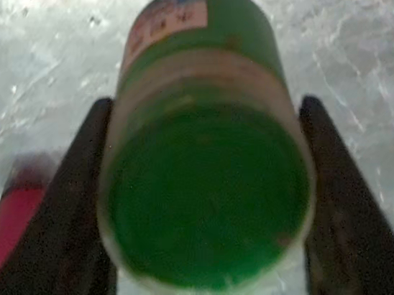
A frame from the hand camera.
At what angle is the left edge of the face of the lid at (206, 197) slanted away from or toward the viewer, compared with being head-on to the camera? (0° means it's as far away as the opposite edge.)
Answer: toward the viewer by 5 degrees
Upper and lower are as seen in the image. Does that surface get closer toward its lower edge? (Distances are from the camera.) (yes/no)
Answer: no
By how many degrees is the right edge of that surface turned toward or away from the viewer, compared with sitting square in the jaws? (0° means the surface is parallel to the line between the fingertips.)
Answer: away from the viewer by 4 degrees
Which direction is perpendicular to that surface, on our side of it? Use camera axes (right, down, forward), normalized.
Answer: (0.04, 0.57, -0.82)
